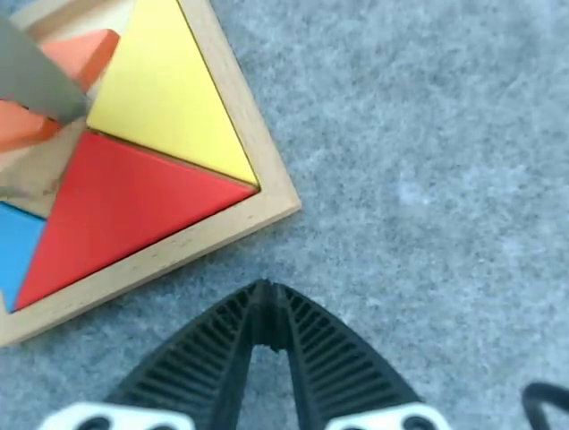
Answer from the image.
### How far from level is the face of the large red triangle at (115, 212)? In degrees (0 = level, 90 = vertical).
1°.

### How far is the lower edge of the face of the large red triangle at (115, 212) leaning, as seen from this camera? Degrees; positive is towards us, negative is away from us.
8

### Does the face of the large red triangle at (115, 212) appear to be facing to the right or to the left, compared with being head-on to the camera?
Left.

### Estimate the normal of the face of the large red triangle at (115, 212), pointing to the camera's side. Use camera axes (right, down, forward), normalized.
[-0.18, -0.12, -0.98]

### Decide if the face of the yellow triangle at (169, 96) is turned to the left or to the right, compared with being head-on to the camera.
Left.

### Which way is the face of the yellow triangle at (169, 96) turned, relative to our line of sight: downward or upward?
Up.

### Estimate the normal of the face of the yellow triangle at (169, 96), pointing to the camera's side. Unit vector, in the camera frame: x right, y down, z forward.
[-0.17, -0.13, -0.98]

